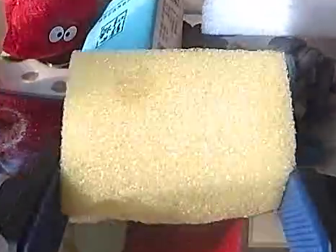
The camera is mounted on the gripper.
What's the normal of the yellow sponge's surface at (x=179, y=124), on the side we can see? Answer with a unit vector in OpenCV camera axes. x=-0.09, y=-0.33, z=-0.94
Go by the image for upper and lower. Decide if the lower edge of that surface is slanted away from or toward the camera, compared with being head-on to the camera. Toward
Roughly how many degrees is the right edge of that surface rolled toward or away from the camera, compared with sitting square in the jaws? Toward by 4°
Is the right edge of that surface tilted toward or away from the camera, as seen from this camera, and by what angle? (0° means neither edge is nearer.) Toward by 4°
